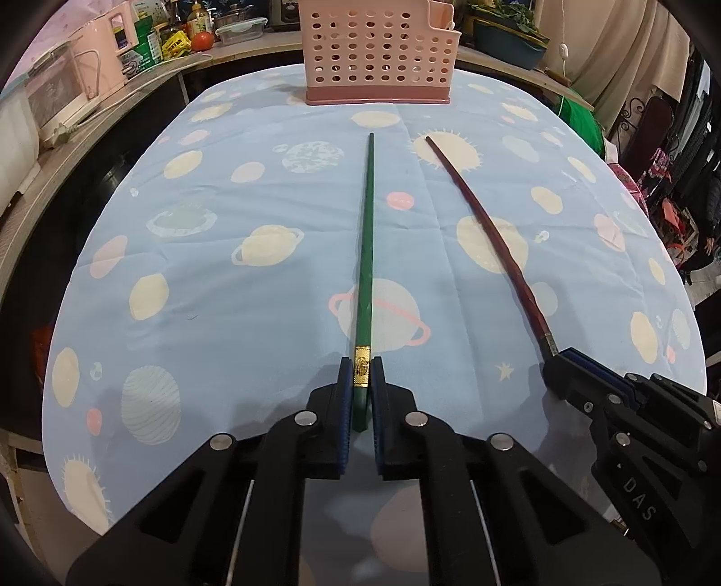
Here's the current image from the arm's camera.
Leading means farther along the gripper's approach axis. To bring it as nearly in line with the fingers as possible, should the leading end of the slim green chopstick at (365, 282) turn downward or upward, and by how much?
Turn it 45 deg down.
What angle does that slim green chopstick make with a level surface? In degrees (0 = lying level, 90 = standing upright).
1 deg.
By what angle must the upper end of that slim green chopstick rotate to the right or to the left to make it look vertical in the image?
Turn it 3 deg left.
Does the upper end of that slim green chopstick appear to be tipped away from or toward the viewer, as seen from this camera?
Away.
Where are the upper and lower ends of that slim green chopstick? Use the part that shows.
(371, 132) and (358, 431)
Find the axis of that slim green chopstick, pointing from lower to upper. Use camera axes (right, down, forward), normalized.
x=0.05, y=-0.86, z=0.50
